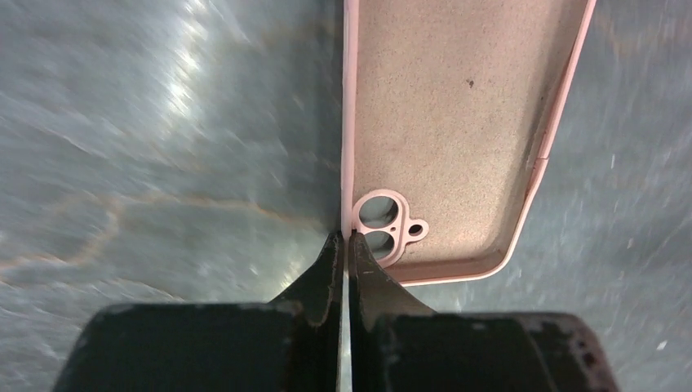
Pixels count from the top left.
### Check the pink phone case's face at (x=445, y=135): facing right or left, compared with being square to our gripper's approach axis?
Right

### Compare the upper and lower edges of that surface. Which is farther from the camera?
Lower

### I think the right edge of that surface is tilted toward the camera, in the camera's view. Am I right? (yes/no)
No

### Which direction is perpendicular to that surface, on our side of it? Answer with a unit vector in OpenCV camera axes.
[0.17, 0.50, -0.85]

